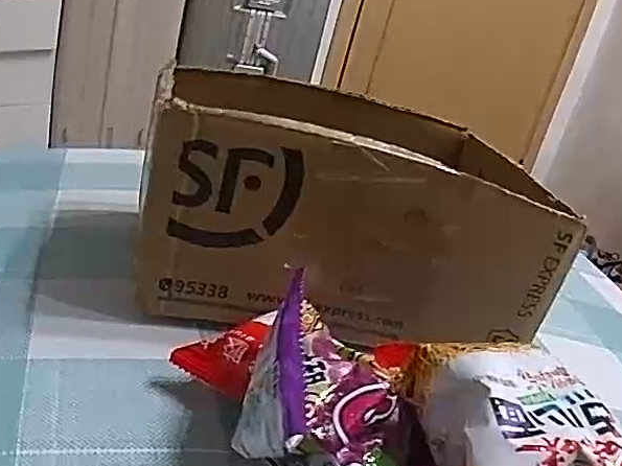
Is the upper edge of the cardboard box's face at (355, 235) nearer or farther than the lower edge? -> nearer
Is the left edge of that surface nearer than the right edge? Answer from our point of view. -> yes
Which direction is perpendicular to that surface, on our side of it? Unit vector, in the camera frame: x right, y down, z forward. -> [0.11, 0.37, -0.92]
